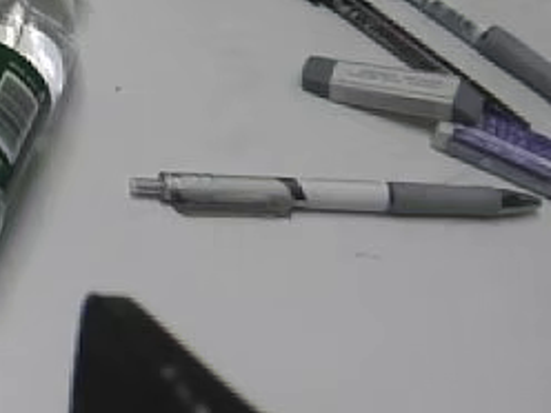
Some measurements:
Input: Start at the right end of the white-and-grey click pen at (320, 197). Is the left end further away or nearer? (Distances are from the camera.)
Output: nearer
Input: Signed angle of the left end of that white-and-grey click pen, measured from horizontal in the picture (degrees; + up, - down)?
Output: 1
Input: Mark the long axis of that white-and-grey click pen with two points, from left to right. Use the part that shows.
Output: (129, 192) and (538, 202)
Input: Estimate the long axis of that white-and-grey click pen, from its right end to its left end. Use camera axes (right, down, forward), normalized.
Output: (-0.98, 0.00, -0.20)
